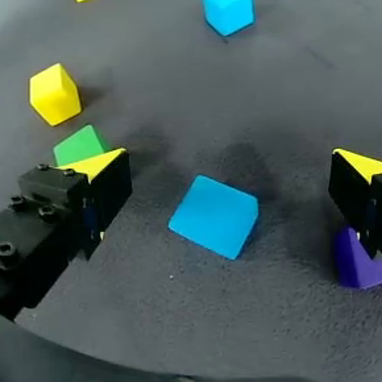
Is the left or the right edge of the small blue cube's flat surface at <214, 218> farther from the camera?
the left edge

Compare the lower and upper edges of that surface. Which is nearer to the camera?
the lower edge

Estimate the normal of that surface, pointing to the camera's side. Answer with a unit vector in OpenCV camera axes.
[-0.23, -0.29, -0.93]

